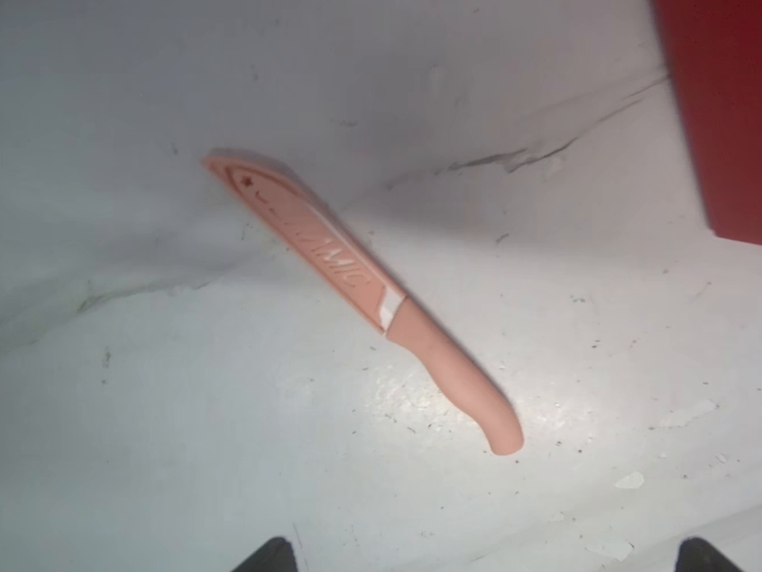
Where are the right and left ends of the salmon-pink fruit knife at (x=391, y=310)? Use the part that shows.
(x=525, y=442) and (x=221, y=143)
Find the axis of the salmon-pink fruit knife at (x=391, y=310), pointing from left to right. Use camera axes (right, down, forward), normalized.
[0.72, 0.69, 0.05]
